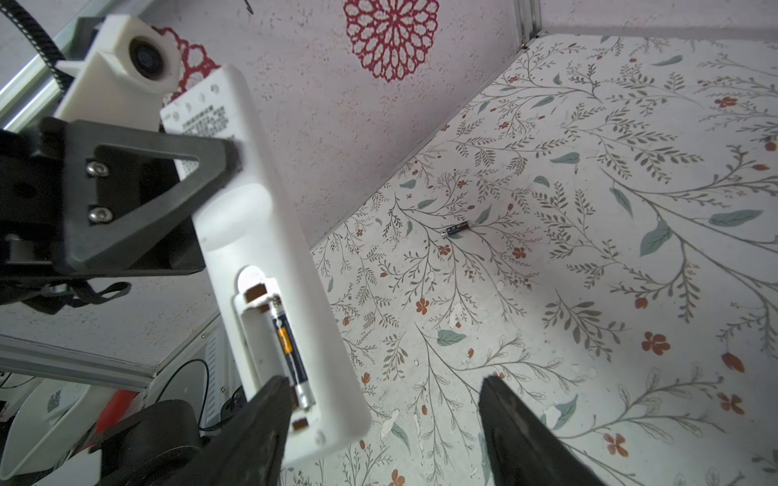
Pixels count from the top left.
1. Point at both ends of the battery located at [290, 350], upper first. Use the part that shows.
[273, 297] and [308, 407]
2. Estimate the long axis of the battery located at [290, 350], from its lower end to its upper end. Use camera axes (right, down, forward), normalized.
(-0.40, -0.91, 0.15)
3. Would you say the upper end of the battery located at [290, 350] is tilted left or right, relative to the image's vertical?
Left
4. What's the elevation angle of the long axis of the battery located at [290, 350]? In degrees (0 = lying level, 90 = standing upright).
33°
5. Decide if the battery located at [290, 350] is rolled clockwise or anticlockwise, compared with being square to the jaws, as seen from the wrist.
Anticlockwise
